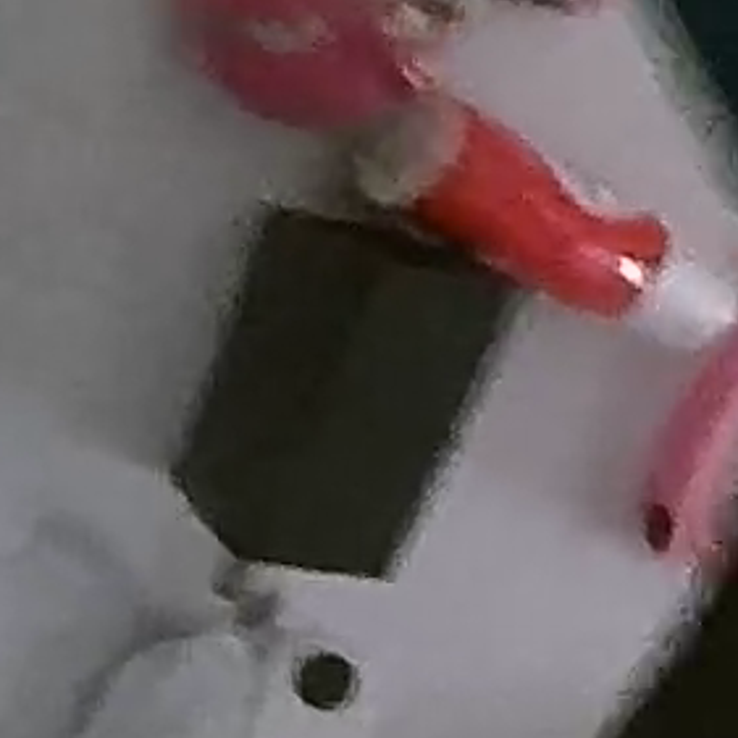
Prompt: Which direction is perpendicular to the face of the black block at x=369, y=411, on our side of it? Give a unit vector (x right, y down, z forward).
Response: [0.35, 0.31, -0.89]

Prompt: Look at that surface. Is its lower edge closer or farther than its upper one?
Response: Farther

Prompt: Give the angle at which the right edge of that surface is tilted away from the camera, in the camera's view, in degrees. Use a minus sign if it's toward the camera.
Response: 22

